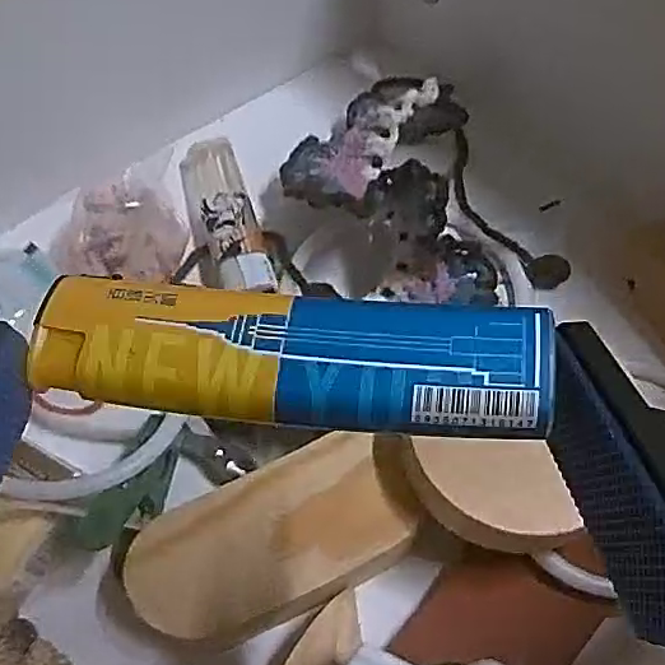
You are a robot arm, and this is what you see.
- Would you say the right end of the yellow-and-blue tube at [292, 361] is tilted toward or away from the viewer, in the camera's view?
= Toward
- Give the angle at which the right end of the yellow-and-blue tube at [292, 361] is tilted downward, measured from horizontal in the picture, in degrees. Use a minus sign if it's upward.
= 5
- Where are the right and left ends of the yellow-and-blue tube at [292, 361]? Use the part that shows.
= [555, 376] and [31, 328]
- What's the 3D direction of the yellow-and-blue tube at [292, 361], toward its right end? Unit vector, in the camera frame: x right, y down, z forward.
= [0.98, 0.08, -0.16]
